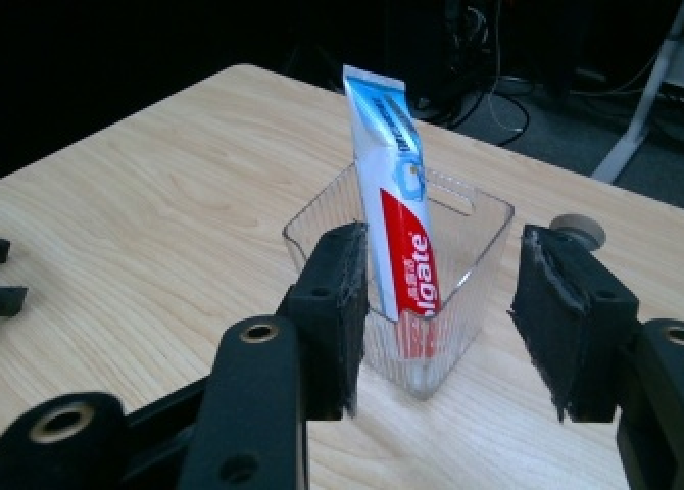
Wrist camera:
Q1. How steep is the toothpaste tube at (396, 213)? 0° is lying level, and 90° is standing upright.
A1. 42 deg

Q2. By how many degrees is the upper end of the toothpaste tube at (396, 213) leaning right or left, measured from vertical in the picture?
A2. 9 deg left

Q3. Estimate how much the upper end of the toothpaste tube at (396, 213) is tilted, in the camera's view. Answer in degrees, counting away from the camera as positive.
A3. 5

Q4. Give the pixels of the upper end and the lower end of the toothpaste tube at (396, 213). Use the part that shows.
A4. (373, 61) and (419, 358)

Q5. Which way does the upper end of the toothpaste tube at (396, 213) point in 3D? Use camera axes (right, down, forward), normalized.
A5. (-0.15, -0.99, 0.03)

